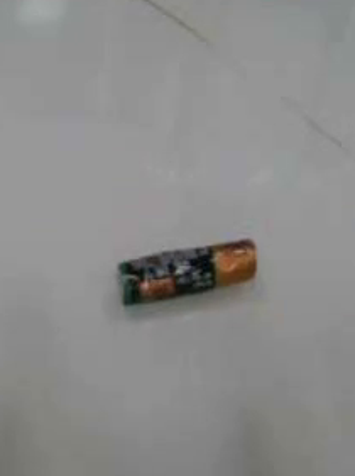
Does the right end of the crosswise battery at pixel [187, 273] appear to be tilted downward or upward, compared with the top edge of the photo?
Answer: up
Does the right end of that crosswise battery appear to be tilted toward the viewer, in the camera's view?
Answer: no
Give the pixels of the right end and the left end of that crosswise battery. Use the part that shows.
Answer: [257, 259] and [119, 286]
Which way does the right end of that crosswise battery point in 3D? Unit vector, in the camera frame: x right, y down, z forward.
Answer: x=0.96, y=-0.14, z=0.26
